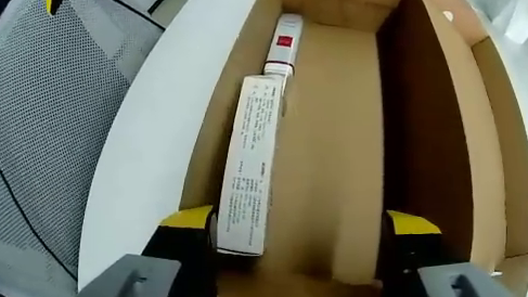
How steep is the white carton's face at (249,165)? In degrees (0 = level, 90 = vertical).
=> 3°.
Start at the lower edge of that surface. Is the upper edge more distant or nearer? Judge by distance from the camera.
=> More distant.
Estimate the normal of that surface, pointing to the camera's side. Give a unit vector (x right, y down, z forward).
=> [-0.04, -0.34, -0.94]
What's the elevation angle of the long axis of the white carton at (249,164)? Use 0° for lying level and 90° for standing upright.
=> 0°.
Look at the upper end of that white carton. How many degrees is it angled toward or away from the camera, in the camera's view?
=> 17° away from the camera.
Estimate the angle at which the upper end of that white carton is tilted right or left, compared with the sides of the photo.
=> 7° right.
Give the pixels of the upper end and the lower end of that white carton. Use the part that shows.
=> (263,74) and (240,255)
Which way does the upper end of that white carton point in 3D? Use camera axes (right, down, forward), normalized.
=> [0.11, -0.94, 0.33]
